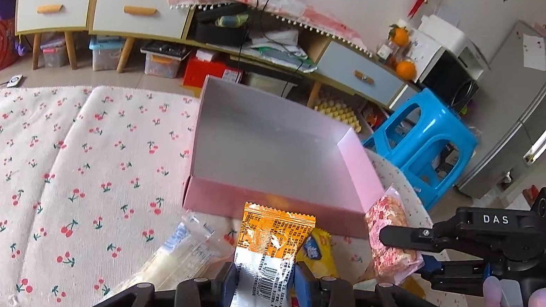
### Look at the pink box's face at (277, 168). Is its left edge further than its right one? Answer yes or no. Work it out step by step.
Normal (right, down, forward): (0.42, -0.70, -0.58)
Result: No

